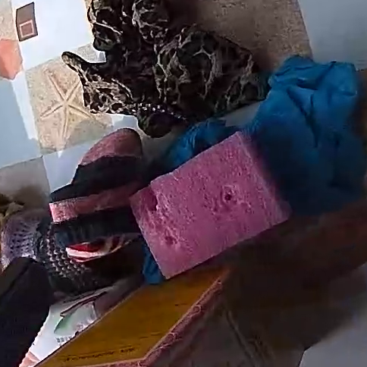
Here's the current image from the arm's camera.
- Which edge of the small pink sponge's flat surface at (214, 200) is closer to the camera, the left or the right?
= right
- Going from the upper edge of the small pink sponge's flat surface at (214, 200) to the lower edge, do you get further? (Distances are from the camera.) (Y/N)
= Y
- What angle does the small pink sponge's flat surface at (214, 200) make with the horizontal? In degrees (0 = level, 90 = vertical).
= 5°
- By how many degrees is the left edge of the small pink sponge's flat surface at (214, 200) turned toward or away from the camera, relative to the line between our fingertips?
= 13° away
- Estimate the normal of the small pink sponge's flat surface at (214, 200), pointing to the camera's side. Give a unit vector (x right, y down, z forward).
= x=-0.34, y=0.25, z=-0.90
